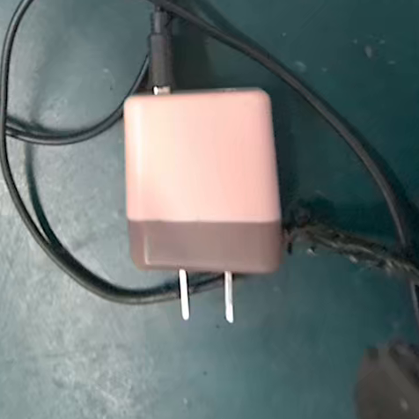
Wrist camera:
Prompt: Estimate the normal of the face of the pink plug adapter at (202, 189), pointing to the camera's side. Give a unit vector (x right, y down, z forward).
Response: (0.05, 0.22, -0.97)

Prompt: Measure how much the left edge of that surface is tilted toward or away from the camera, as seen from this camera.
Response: 2 degrees toward

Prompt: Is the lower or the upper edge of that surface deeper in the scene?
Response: Lower

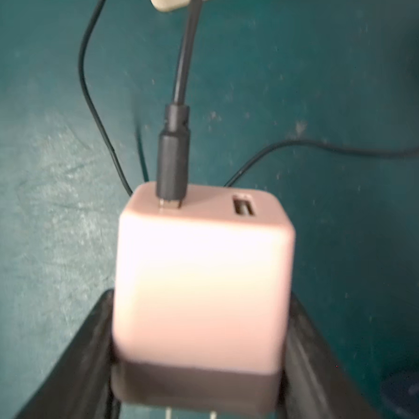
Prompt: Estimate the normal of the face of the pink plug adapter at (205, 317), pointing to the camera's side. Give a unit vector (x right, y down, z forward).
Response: (0.06, 0.30, -0.95)

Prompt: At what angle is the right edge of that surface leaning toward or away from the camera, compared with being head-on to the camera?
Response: 3 degrees away

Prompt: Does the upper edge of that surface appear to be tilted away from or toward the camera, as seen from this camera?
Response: Toward

